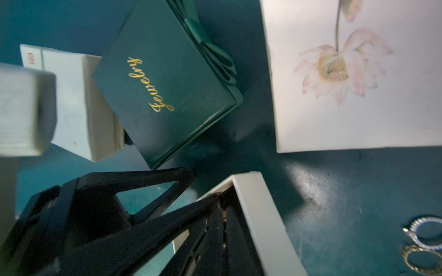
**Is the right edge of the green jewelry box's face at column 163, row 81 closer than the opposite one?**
yes

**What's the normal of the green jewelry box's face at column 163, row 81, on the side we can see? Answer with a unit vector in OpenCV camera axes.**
x=-0.33, y=0.25, z=-0.91

